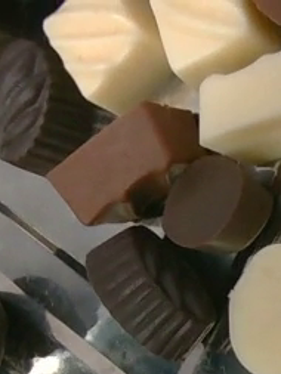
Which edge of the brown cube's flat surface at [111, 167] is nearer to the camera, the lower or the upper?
The lower edge.
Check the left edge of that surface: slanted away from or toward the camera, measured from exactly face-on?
Away from the camera.
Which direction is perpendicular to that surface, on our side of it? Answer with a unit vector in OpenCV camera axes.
[-0.64, -0.10, -0.76]
